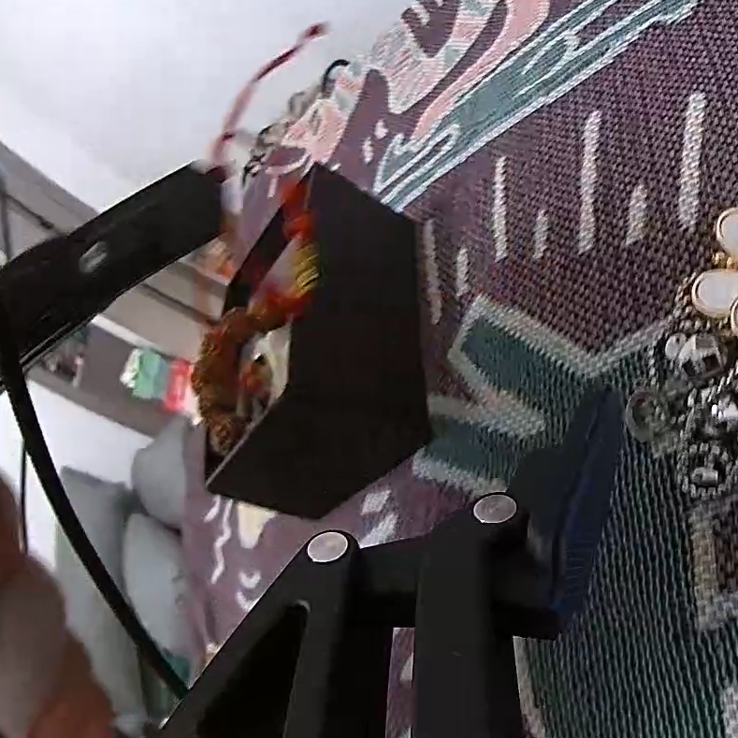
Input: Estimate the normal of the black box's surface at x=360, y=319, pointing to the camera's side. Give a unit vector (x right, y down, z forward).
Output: [0.53, -0.40, -0.75]
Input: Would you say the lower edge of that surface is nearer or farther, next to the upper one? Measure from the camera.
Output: nearer
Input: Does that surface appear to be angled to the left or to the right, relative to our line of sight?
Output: right
